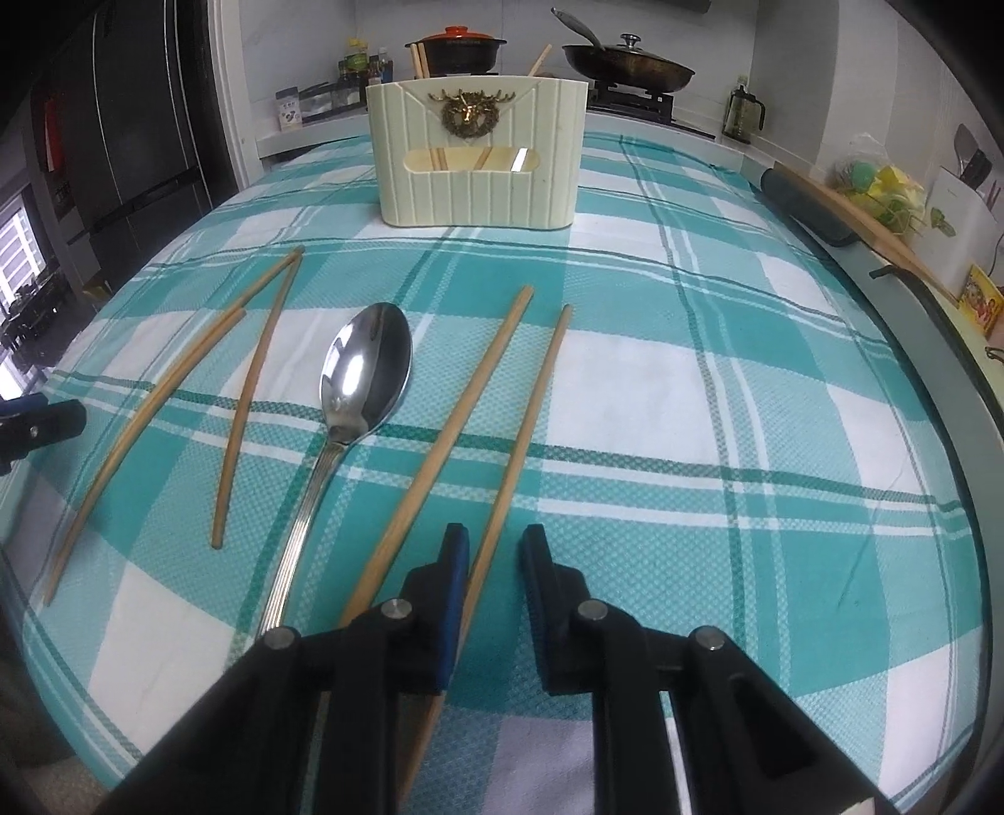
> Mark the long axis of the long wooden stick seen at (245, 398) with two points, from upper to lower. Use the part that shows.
(299, 255) and (216, 548)
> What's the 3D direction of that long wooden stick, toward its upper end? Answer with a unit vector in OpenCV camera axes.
(-0.22, -0.74, 0.64)
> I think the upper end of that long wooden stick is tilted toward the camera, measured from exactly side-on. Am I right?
no
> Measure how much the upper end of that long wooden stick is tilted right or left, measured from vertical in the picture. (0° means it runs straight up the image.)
right by 16°
